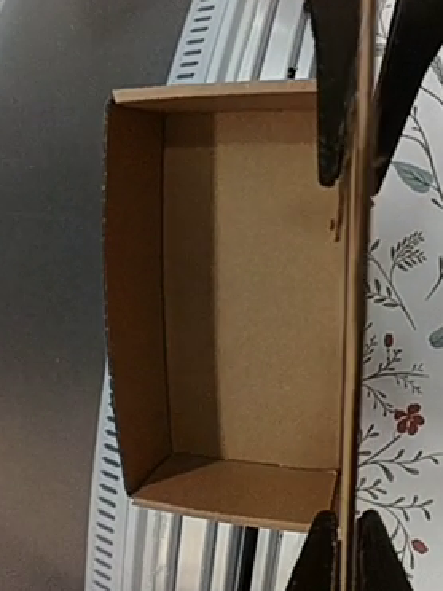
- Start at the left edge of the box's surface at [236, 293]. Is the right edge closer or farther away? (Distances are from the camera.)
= closer
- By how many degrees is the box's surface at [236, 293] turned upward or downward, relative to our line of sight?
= down by 10 degrees
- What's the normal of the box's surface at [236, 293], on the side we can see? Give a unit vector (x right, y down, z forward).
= x=-0.40, y=0.16, z=-0.90
